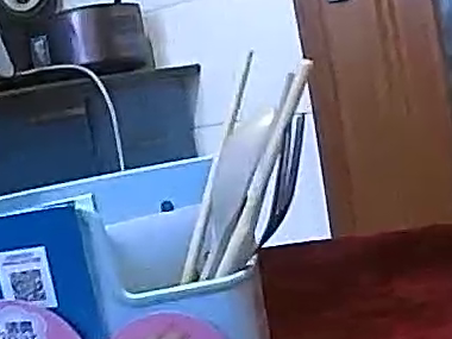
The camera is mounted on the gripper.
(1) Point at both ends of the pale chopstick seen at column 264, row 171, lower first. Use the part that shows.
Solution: column 223, row 284 and column 305, row 59
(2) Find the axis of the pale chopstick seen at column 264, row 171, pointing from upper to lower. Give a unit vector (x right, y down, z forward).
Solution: [-0.33, 0.94, 0.08]
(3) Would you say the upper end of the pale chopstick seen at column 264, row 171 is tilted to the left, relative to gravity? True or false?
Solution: false
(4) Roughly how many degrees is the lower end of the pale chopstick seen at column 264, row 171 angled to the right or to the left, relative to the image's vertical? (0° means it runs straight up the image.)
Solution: left by 20°
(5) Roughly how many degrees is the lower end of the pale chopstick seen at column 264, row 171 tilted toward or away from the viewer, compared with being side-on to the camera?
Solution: away by 4°
